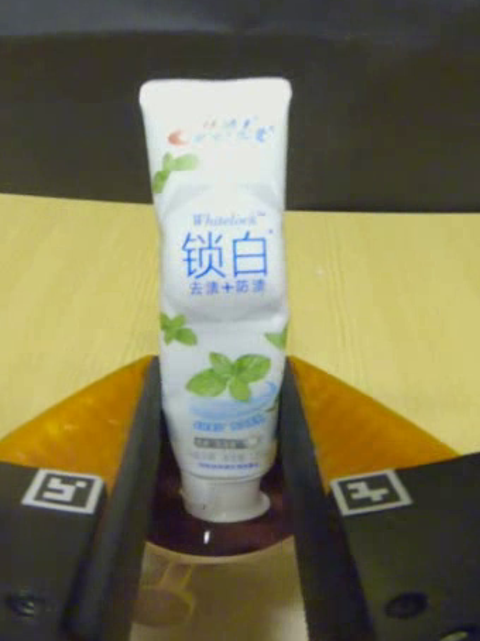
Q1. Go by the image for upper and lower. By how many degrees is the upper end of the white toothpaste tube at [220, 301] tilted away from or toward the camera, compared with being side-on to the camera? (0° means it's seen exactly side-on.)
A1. Toward by 16°

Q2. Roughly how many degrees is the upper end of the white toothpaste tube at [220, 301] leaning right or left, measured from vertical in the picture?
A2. 0°

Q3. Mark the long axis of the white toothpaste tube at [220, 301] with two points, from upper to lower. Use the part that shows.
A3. [221, 77] and [219, 521]

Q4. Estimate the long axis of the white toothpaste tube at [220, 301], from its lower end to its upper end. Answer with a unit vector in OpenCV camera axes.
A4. [0.01, -0.97, -0.24]

